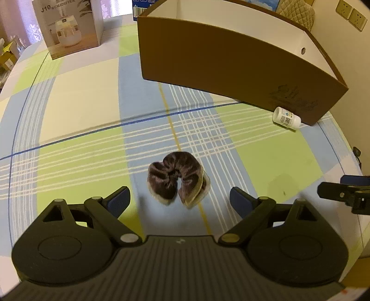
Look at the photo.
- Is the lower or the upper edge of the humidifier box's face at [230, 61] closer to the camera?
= the upper edge
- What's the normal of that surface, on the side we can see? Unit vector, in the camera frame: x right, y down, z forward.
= x=-0.21, y=0.88, z=-0.42
